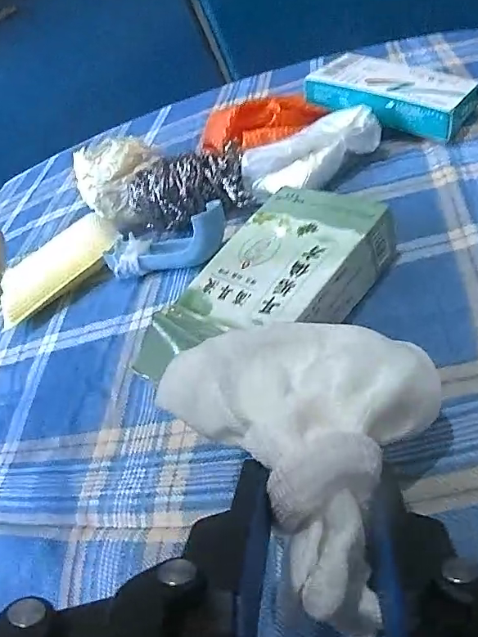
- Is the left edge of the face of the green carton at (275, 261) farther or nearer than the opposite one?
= Farther
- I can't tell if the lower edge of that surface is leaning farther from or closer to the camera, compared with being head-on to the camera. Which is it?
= Closer to the camera
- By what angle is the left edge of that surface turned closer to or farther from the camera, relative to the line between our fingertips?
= 18° farther from the camera
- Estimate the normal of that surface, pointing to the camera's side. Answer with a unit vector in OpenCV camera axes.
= x=-0.42, y=-0.60, z=-0.68
